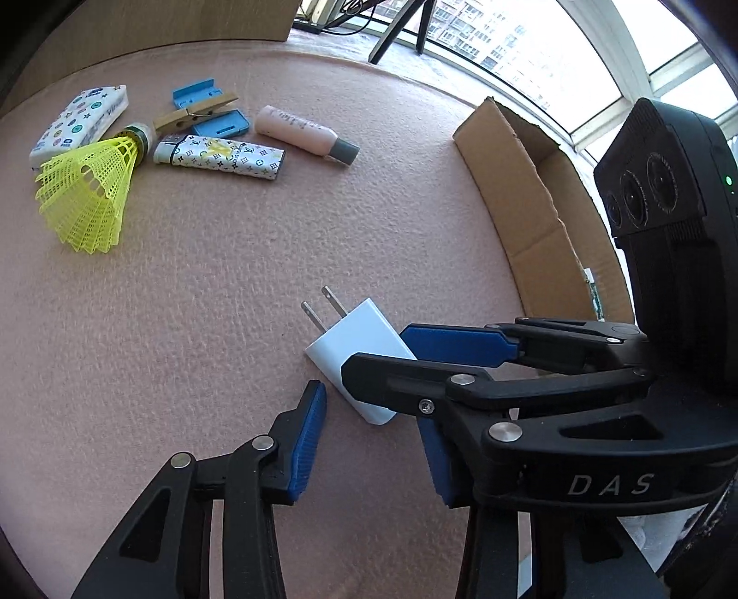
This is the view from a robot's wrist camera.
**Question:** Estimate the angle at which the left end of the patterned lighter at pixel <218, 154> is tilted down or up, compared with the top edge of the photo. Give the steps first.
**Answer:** Ends: left <155, 147>; right <280, 166>
Result: 9° up

